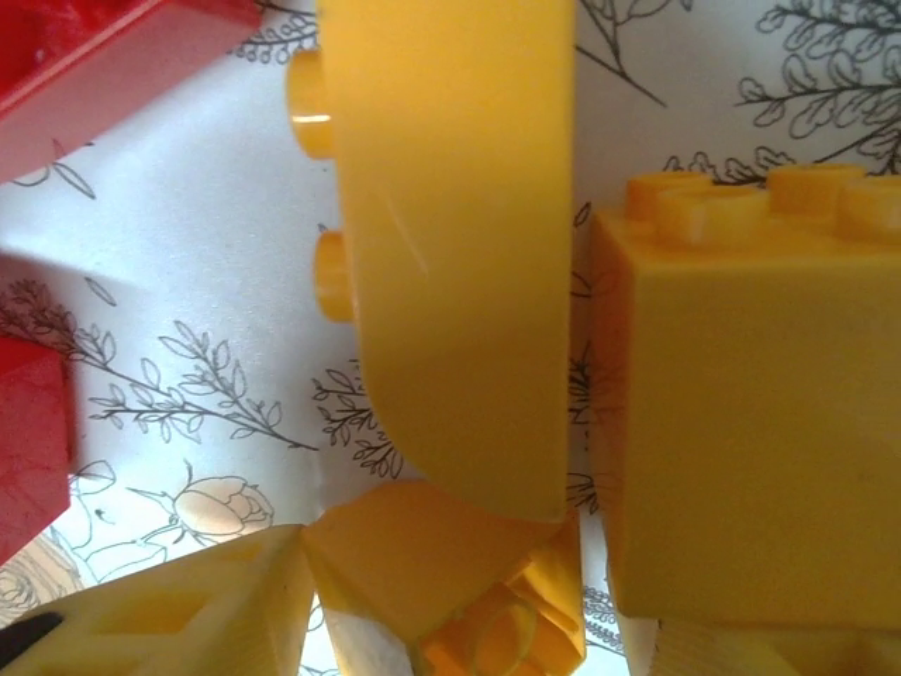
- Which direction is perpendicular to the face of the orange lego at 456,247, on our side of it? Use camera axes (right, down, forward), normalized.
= x=-0.12, y=0.37, z=-0.92
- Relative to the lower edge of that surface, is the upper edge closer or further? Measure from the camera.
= Closer
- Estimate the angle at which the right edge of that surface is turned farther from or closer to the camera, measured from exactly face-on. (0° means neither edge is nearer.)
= Closer by 7°
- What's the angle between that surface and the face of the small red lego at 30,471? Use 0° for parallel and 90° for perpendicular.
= 89°
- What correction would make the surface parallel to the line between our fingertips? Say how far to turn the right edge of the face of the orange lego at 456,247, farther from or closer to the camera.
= Turn it farther from the camera by 7°
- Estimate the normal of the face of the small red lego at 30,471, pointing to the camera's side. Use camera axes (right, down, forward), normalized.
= x=0.97, y=0.22, z=-0.02
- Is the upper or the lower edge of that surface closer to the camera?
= Upper
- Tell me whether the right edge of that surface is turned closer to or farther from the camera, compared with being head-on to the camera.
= Farther
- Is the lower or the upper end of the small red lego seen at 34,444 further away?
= Lower
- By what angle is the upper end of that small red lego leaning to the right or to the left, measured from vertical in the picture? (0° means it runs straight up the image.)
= Left by 1°
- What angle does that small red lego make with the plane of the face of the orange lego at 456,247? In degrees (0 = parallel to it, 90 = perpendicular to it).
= 8°
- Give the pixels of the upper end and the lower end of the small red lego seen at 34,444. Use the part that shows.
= 32,338 and 35,556
